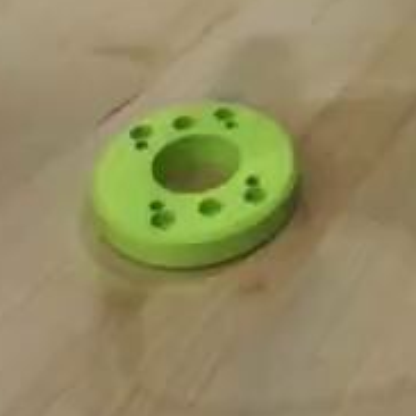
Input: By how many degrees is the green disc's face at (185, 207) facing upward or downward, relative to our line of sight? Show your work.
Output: Normal (right, down, forward): x=-0.11, y=-0.69, z=-0.72
Result: up by 44°
